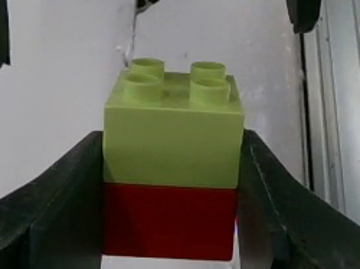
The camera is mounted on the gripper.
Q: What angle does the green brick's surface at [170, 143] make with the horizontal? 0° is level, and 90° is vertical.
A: 51°.
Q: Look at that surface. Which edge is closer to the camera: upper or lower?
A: Upper.
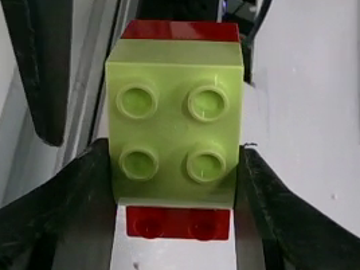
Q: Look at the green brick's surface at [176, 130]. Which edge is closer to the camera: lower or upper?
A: Upper.
